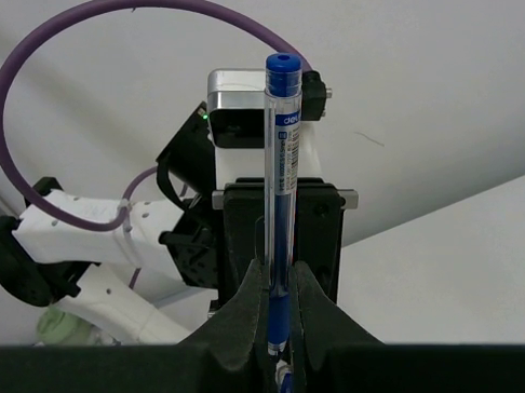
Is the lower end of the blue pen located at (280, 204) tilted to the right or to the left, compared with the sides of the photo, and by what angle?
1° to the left.
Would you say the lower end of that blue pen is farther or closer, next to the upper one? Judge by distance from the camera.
Farther.
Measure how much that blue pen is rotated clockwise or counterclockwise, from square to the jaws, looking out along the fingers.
2° clockwise.
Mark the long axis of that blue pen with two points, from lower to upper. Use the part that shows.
(277, 353) and (284, 54)
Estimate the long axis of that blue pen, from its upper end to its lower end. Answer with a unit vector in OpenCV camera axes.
x=0.01, y=0.79, z=0.61
